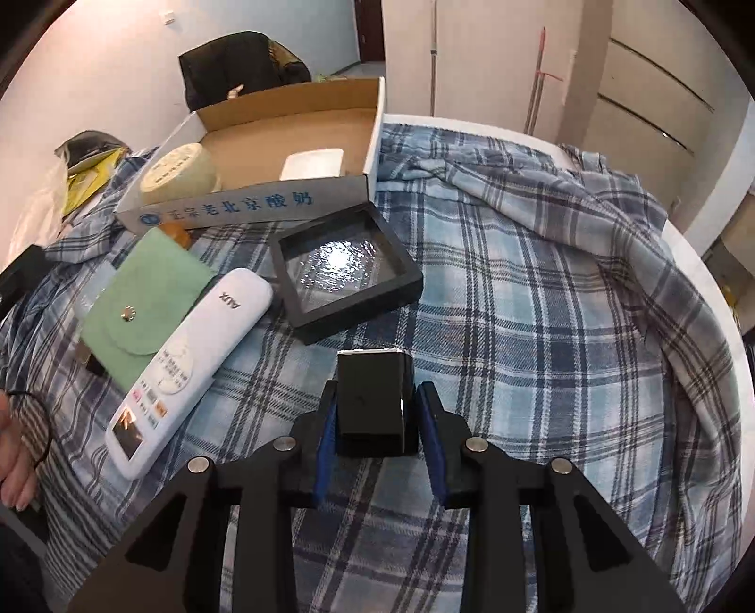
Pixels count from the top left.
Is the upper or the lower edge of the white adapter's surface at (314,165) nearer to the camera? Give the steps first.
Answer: Normal (right, down, forward): x=-0.05, y=-0.44, z=-0.90
Result: lower
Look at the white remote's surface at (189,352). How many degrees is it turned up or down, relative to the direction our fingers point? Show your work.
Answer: Normal (right, down, forward): x=0.00, y=-0.51, z=-0.86
Fingers: x=-0.01, y=-0.23, z=0.97
Result: up by 44 deg
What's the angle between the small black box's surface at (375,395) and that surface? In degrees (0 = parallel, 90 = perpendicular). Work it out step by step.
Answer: Normal (right, down, forward): x=-0.03, y=-0.52, z=-0.85
Other normal: x=0.00, y=-0.51, z=-0.86
Result: 2 deg
